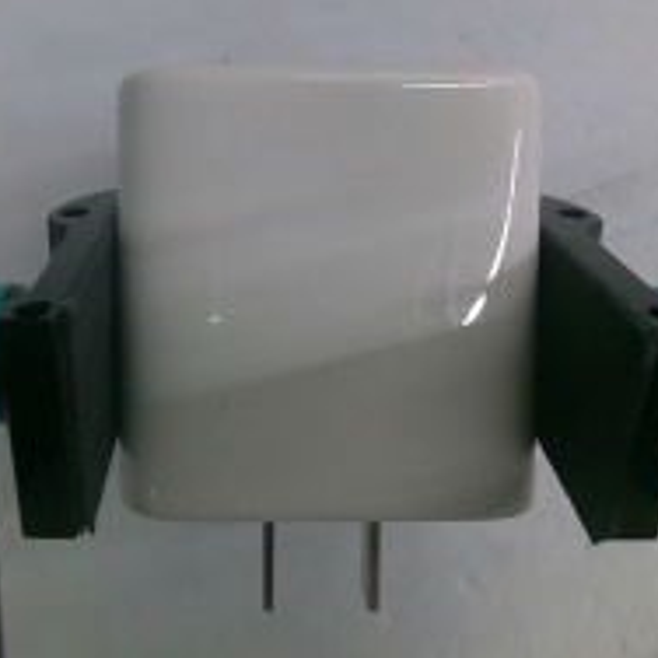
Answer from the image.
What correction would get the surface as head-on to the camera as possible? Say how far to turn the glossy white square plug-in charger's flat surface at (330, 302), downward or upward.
turn it up by 6°

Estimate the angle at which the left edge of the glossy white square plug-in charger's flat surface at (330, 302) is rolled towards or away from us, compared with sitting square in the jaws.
away by 1°

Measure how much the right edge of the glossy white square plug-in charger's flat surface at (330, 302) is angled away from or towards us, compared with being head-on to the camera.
away by 5°

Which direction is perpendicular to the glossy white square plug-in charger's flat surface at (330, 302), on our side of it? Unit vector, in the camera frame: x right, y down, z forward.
[0.08, 0.14, -0.99]

